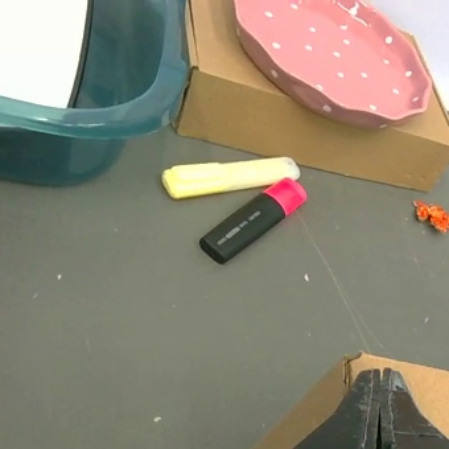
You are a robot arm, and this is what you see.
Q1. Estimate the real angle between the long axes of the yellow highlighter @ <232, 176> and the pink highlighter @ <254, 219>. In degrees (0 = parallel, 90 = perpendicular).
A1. 20 degrees

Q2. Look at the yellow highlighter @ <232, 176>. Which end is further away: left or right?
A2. right

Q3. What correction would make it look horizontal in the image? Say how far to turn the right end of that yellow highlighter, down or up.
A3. turn it 8 degrees down

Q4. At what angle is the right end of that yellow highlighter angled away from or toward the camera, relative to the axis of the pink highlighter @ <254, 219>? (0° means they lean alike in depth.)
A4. 7 degrees toward

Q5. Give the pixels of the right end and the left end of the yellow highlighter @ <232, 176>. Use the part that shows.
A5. <298, 166> and <163, 186>

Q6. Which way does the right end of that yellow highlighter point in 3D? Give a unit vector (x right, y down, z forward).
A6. x=0.84, y=-0.20, z=0.51

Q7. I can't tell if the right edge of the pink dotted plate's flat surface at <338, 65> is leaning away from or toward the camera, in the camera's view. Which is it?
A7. away

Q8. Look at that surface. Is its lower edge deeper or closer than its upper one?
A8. closer

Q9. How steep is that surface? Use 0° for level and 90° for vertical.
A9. 0 degrees

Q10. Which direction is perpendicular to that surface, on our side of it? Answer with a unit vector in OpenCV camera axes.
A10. x=0.28, y=-0.63, z=-0.73

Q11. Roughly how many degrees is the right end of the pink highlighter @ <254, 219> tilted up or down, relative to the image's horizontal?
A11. 37 degrees up

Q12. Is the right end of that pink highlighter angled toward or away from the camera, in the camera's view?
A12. away

